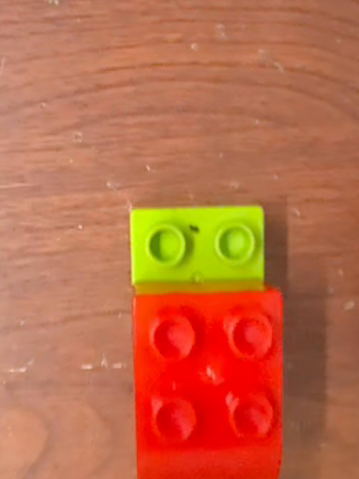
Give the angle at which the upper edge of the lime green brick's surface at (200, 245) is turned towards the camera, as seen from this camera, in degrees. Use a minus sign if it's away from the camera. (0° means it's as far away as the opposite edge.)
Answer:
3
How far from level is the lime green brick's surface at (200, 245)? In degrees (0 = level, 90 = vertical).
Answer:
5 deg.
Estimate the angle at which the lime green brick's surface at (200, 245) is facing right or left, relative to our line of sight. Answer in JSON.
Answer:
{"direction": "right", "degrees": 9}
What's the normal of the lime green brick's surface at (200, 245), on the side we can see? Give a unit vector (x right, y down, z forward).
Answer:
(0.12, 0.04, -0.99)
